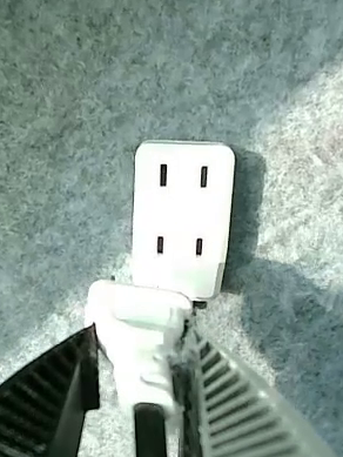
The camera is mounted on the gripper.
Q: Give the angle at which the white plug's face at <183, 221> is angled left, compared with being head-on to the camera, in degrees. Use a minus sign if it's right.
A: 1
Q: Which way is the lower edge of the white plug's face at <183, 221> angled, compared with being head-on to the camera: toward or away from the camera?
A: away
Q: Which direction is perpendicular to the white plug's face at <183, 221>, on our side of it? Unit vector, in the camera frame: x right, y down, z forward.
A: x=-0.04, y=0.23, z=-0.97
